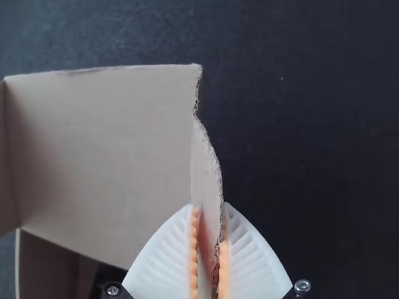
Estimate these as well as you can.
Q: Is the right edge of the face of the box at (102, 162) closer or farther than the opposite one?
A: closer
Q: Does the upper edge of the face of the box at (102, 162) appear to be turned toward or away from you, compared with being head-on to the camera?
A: toward
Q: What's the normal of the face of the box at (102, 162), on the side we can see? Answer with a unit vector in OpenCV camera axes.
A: [-0.33, 0.13, -0.94]
